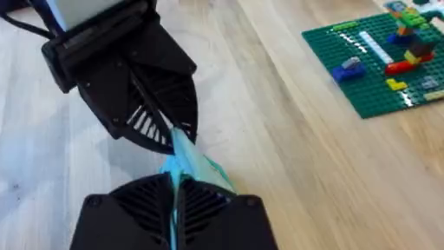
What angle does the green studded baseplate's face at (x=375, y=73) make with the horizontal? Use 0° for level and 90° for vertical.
1 degree
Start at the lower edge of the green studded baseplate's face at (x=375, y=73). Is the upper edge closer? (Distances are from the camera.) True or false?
False
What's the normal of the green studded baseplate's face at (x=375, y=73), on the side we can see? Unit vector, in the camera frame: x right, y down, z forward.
(-0.01, -0.62, -0.78)
